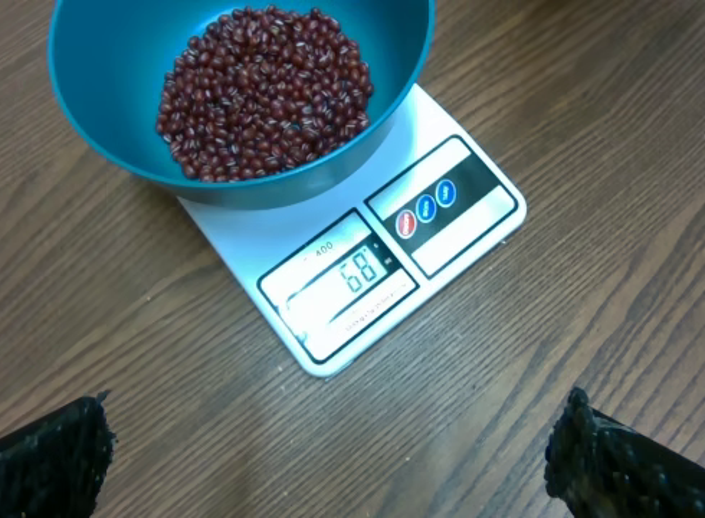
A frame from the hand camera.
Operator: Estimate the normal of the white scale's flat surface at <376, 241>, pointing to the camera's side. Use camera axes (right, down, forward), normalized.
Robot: [0.03, -0.23, -0.97]
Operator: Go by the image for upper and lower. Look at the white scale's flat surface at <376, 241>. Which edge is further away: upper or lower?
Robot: Upper
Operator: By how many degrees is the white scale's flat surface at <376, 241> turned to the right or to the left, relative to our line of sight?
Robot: Right by 5°
